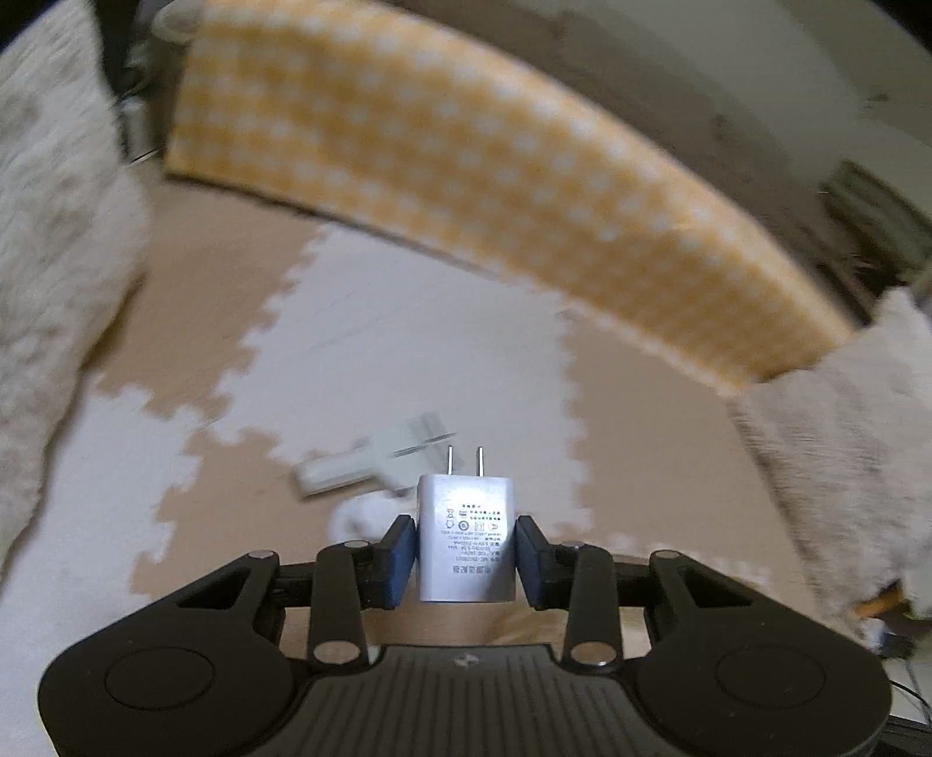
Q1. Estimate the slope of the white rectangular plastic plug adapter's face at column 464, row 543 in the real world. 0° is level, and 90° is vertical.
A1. 23 degrees.

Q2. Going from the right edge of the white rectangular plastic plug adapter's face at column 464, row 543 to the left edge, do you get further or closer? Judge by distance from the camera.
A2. Closer.

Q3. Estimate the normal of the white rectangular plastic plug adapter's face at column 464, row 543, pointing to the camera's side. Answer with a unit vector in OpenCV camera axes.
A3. x=0.15, y=-0.40, z=-0.90

